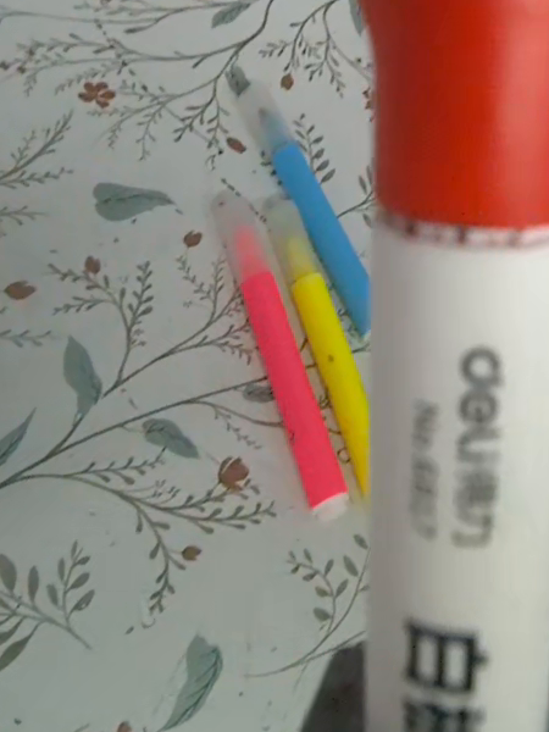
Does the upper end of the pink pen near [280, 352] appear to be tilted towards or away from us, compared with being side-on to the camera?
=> away
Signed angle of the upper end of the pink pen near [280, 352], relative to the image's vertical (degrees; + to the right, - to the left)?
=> -18
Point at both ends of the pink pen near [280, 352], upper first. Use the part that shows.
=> [226, 190] and [334, 517]
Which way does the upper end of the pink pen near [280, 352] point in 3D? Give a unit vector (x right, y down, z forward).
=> [-0.32, -0.88, 0.34]
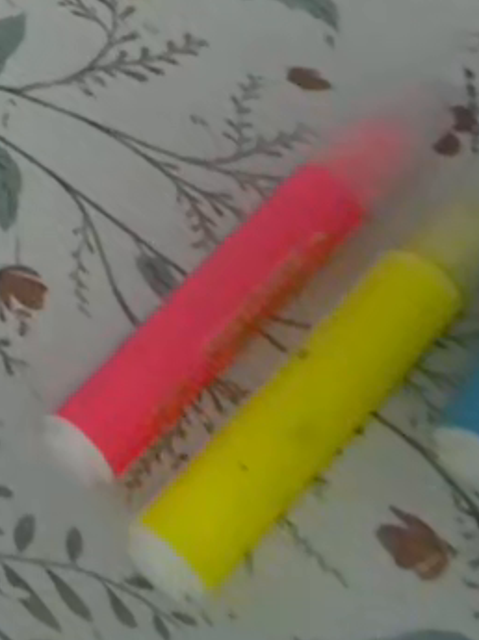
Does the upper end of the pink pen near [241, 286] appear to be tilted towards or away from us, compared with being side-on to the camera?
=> away
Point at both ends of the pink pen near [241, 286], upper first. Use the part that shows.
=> [427, 97] and [64, 465]
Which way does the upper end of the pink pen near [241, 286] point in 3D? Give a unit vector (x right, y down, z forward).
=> [0.61, -0.68, 0.41]
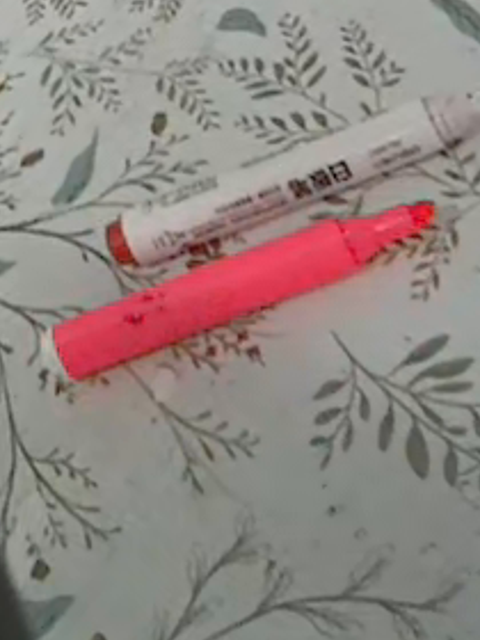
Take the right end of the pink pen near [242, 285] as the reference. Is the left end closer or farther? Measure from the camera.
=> farther
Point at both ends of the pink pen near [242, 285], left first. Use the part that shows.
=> [54, 357] and [437, 211]
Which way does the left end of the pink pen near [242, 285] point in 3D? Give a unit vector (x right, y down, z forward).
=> [-0.92, 0.36, 0.17]
